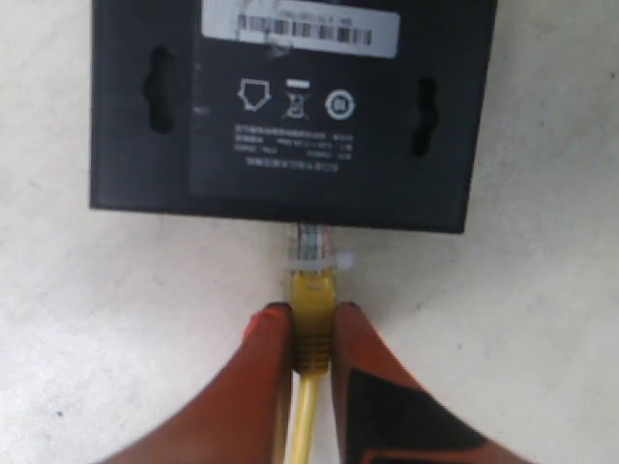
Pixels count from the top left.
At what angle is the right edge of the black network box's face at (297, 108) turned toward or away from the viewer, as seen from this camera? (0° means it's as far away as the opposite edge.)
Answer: 6 deg away
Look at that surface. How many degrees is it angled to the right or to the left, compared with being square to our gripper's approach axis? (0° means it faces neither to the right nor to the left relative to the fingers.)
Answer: 8 deg right
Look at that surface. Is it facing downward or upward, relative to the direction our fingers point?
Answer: up
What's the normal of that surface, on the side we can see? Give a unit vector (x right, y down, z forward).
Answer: (0.13, 0.24, -0.96)
